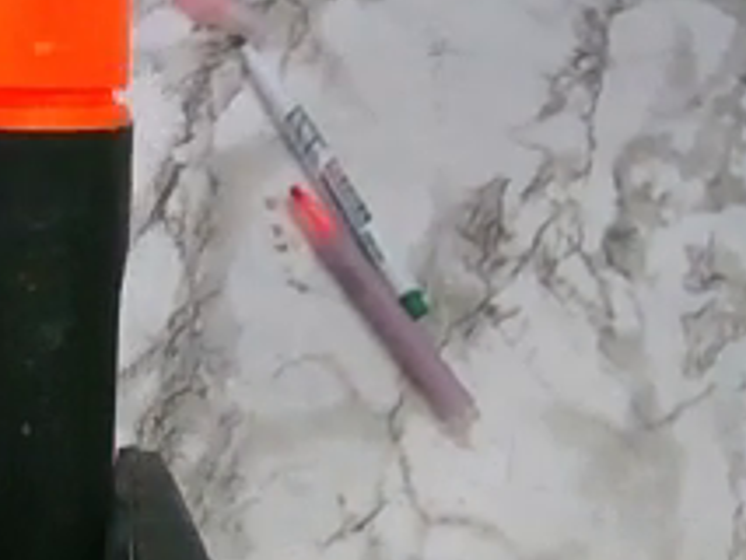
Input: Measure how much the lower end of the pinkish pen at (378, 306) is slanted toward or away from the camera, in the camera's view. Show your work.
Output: Ends: lower (468, 426); upper (290, 189)
Axis, upper to lower (right, down, forward): x=0.56, y=0.75, z=-0.36
Result: 20° toward
